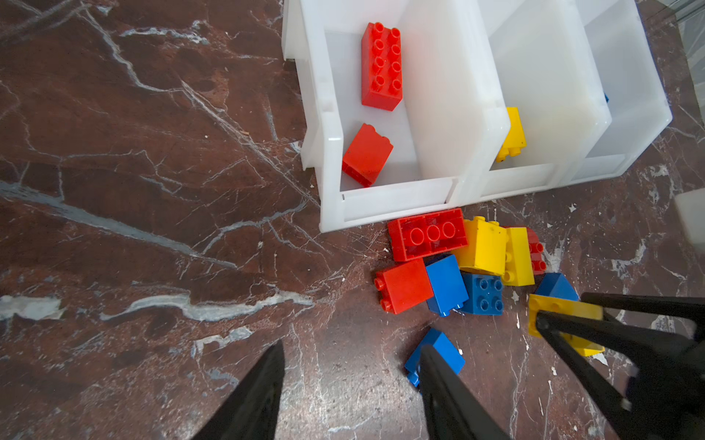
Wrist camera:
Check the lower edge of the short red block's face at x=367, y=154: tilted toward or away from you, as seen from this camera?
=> toward me
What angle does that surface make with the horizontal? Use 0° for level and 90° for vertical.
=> 2°
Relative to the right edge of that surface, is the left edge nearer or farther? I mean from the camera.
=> nearer
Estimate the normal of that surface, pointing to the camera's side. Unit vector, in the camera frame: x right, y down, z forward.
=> (0.33, -0.12, -0.94)
